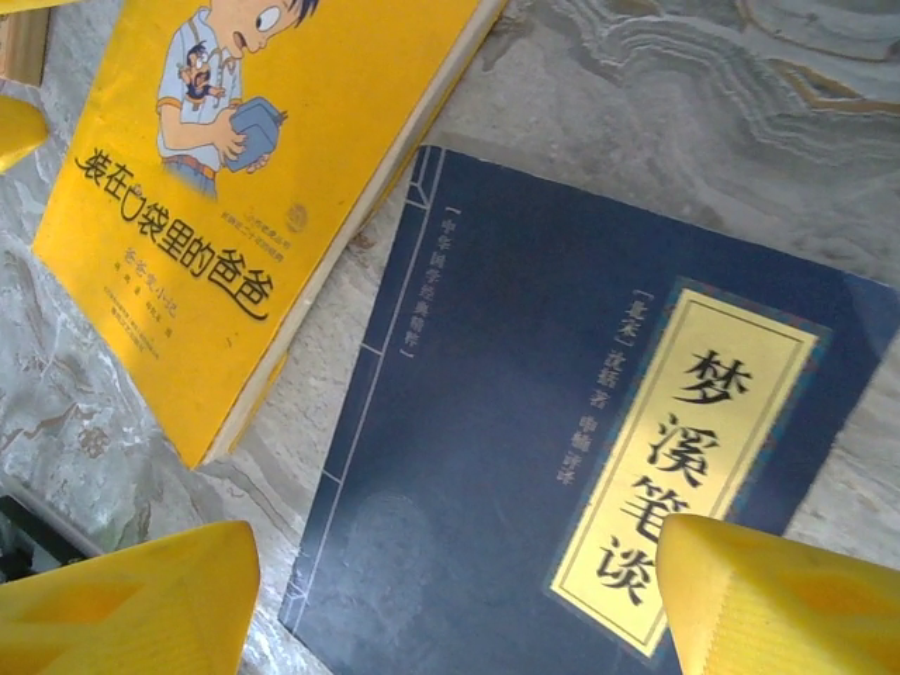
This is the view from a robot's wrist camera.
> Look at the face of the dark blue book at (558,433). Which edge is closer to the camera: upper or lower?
upper
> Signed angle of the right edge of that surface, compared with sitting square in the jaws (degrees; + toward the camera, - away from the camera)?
29
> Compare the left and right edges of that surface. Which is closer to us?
right
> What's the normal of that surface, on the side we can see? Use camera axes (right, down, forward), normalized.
(-0.49, 0.08, -0.87)
